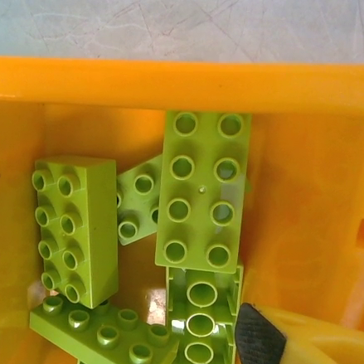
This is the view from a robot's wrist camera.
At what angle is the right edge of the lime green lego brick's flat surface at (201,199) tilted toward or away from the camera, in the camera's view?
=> 4 degrees away from the camera.
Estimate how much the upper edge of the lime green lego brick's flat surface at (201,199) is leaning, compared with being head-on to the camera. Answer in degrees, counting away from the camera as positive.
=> -7
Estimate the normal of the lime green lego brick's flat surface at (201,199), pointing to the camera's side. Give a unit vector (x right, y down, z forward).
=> (0.02, 0.06, -1.00)
